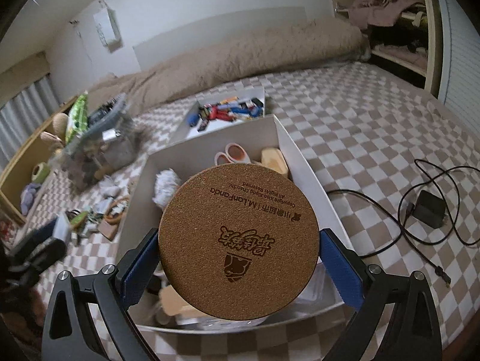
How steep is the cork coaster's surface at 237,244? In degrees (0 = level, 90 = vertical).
29 deg.
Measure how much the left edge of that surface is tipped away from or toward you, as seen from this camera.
2 deg toward me.
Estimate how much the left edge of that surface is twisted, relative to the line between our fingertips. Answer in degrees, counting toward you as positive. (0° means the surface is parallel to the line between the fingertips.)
3
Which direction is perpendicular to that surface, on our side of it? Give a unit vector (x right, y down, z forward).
x=0.05, y=-0.33, z=-0.94
